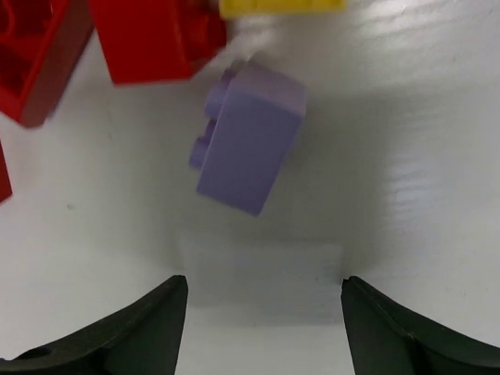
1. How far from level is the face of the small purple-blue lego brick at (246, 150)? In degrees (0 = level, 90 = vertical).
2 degrees
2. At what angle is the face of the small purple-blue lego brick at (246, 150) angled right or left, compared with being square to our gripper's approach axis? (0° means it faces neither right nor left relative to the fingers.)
Left by 7 degrees
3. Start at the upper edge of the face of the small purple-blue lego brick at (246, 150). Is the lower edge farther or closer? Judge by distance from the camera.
Farther
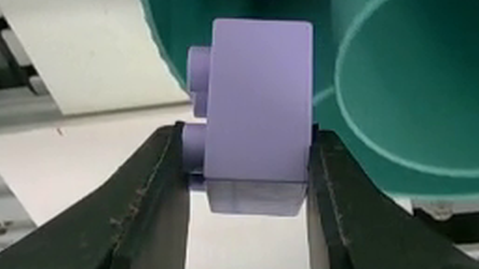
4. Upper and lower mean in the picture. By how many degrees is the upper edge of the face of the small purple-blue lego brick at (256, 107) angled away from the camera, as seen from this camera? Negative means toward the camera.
12
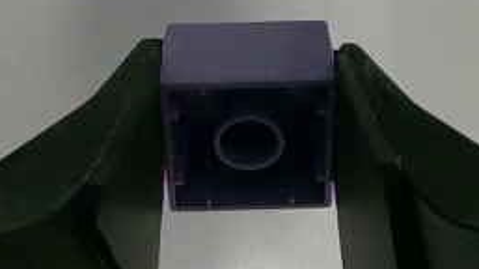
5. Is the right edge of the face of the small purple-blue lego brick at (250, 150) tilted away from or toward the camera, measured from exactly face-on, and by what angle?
Away by 1 degree
